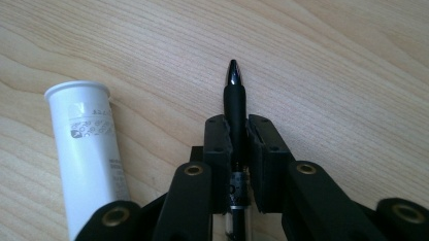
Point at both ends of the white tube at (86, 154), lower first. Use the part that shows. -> (99, 230) and (74, 80)
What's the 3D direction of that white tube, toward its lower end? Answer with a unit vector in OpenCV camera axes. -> [0.27, 0.95, -0.18]
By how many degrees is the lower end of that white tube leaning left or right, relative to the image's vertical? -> right by 10°
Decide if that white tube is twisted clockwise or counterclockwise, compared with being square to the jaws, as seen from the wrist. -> counterclockwise
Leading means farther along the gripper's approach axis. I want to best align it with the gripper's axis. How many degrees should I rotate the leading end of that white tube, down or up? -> turn it down by 61°
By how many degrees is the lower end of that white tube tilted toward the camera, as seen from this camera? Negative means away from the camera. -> 10
